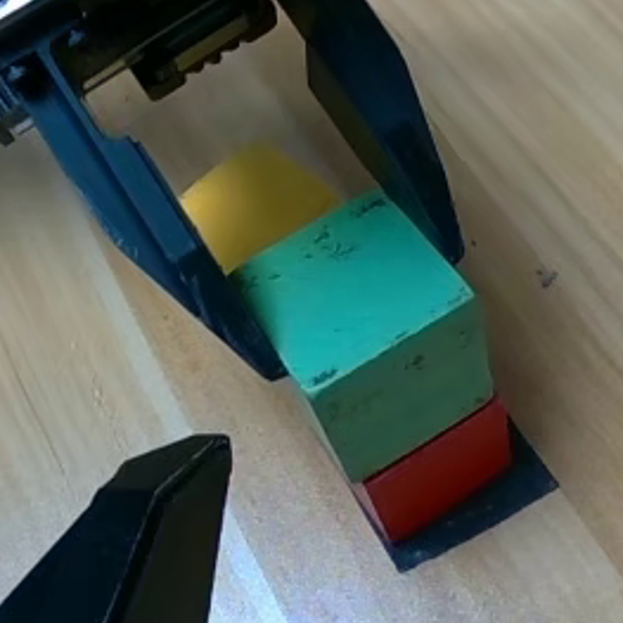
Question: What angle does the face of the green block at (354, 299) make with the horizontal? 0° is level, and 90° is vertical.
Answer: 3 degrees

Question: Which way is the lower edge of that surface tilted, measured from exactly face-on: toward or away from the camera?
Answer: Toward

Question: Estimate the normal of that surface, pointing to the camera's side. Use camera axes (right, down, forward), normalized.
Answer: (-0.24, -0.61, -0.76)

